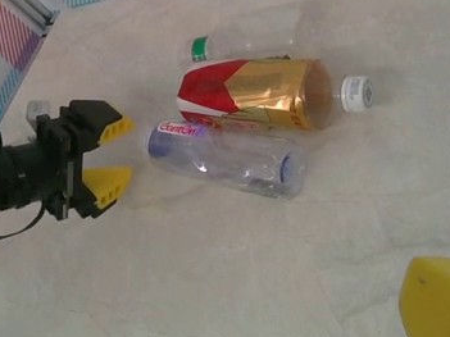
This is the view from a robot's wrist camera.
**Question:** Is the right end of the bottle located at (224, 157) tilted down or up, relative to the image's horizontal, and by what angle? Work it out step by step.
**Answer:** Ends: right (304, 176); left (148, 139)
Result: 13 deg down

